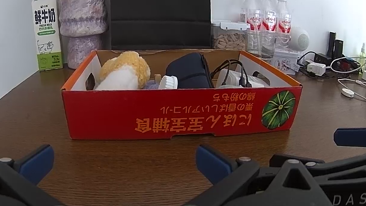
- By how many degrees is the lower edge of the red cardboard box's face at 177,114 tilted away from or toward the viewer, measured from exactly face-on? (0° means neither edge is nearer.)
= 31 deg away.
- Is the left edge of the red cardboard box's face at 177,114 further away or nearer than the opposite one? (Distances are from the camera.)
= Nearer.
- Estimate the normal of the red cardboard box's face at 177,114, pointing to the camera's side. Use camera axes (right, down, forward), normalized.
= (0.18, 0.47, -0.86)
